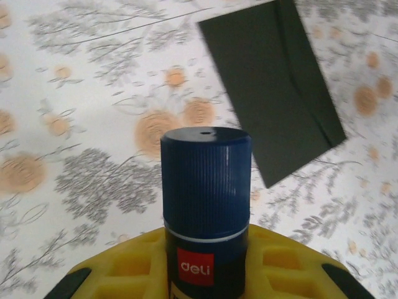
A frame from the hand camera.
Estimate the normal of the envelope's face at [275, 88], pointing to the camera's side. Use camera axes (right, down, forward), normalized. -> [0.31, -0.04, -0.95]
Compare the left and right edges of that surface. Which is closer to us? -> Left
